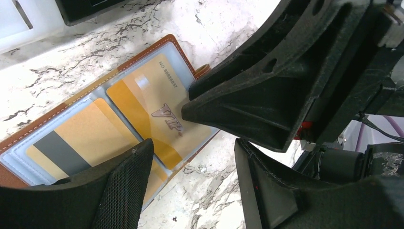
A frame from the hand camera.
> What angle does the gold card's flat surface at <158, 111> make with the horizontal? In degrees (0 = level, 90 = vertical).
3°
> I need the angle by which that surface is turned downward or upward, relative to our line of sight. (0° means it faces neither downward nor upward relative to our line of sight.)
0°
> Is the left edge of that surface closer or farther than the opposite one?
closer
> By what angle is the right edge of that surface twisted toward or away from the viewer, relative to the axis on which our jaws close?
35° away
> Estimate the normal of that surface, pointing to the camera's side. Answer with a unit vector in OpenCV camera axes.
(0.57, 0.01, -0.82)
